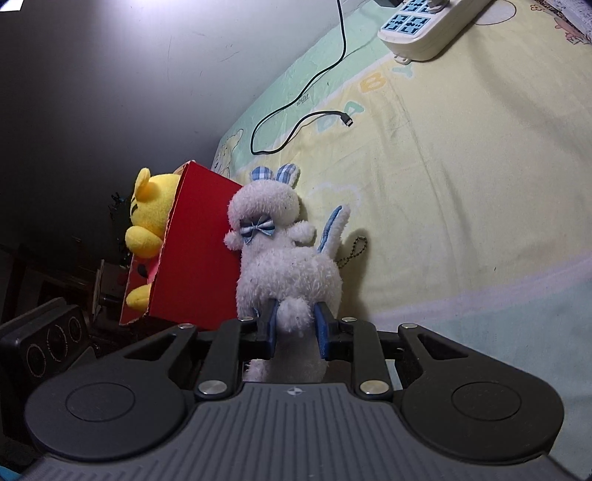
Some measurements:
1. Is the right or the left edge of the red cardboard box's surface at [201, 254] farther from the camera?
right
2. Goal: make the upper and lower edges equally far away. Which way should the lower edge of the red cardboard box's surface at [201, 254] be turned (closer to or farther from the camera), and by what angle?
turn it 17 degrees farther from the camera
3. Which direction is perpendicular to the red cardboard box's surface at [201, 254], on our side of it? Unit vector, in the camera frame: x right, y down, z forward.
x=0.67, y=-0.31, z=-0.68
